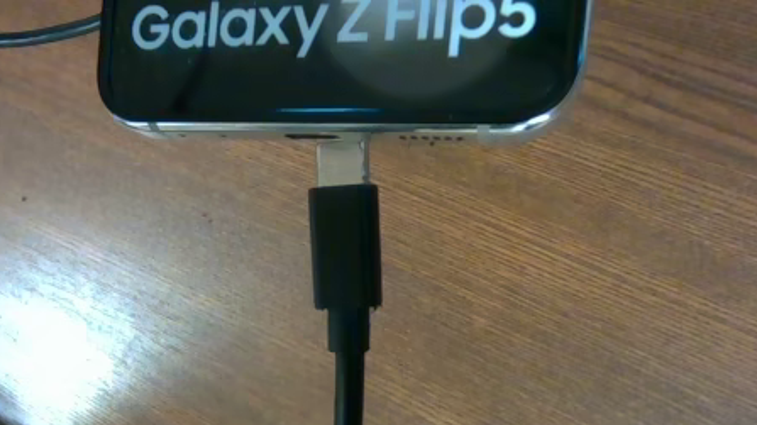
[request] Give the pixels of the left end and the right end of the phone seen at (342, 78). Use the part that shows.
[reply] (98, 77) and (582, 81)
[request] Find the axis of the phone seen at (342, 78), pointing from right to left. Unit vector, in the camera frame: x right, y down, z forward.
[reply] x=-0.98, y=-0.07, z=0.21
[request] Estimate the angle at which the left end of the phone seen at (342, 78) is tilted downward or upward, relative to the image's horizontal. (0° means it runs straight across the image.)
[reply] 0 deg
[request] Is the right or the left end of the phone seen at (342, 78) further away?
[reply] left
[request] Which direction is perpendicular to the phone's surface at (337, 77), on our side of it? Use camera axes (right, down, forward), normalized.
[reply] x=-0.20, y=-0.11, z=-0.97
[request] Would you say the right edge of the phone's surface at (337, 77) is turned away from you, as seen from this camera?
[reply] no
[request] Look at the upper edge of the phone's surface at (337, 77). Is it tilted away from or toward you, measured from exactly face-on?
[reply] away
